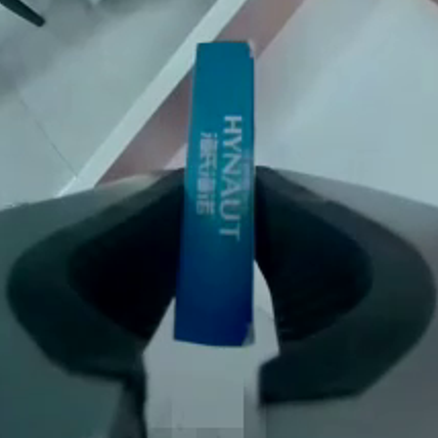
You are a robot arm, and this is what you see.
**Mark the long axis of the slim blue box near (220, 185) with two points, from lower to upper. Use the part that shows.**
(215, 347) and (225, 42)

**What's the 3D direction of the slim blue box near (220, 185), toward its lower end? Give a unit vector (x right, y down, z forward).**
x=-0.03, y=0.99, z=0.12

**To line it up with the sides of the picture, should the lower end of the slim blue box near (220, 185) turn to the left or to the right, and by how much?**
turn it 2° to the right

